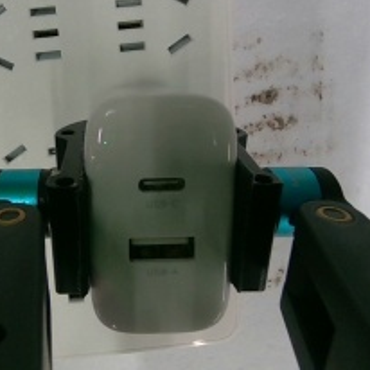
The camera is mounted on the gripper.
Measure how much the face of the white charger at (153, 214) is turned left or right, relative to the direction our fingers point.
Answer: 0°
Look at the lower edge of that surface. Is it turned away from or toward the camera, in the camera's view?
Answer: away from the camera
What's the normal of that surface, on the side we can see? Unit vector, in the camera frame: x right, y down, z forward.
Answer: (0.19, 0.20, -0.96)
